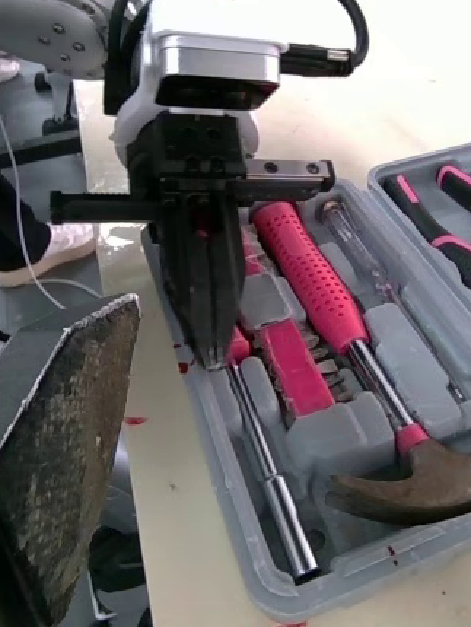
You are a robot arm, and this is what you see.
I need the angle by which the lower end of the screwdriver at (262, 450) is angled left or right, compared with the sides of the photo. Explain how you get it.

Ends: lower (307, 579); upper (221, 332)
Result: 19 degrees right.

